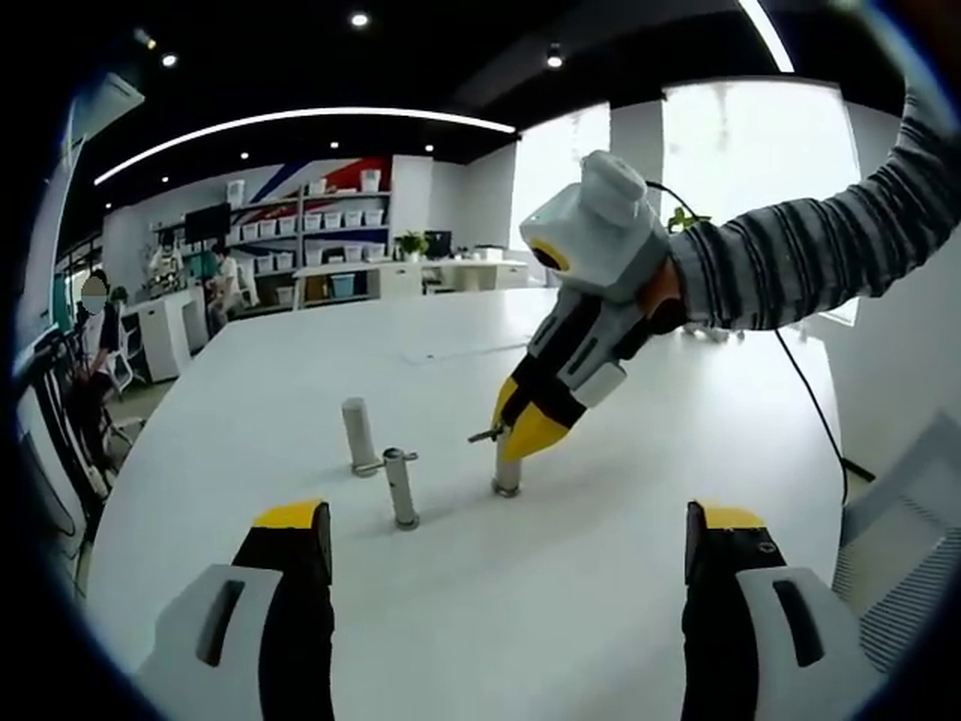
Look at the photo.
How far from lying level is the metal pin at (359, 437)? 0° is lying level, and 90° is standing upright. 88°
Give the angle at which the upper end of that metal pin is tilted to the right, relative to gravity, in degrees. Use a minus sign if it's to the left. 0
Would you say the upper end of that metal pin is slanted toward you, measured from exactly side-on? yes
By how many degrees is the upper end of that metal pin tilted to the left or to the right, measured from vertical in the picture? 11° left
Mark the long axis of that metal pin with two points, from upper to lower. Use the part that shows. (352, 398) and (367, 475)
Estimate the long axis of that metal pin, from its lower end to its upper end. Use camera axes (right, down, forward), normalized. (0.02, -0.95, -0.32)
